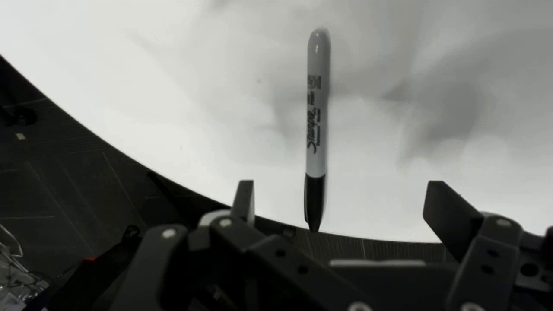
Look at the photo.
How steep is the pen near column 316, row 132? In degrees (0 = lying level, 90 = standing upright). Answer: 1 degree
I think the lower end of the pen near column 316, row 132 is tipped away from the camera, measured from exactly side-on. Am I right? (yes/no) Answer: yes
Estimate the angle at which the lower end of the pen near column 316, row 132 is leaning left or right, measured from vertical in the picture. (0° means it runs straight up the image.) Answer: left by 2 degrees
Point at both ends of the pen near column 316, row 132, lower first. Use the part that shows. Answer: column 313, row 231 and column 319, row 28
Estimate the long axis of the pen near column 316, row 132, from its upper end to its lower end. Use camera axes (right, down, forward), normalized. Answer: [0.04, 0.86, 0.50]
